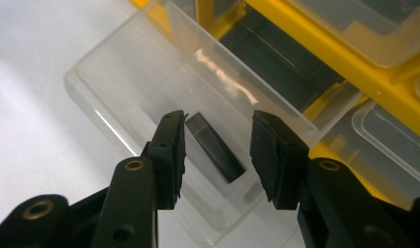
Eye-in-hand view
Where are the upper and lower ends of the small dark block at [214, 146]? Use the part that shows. [191, 116] and [237, 177]
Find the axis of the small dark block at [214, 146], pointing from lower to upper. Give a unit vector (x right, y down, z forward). x=-0.60, y=-0.78, z=0.21
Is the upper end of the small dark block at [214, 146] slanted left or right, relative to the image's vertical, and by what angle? left by 37°
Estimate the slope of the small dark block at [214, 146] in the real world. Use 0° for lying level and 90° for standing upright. 1°
